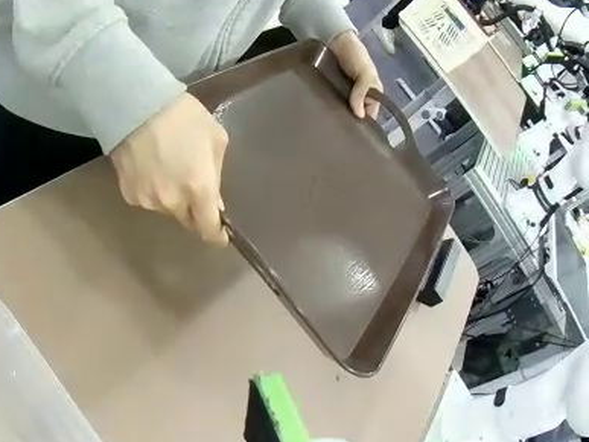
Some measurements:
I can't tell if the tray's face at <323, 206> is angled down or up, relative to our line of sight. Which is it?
Up
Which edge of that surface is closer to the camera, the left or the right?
The left edge
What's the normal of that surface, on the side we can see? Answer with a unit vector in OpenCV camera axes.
(0.61, -0.47, -0.64)
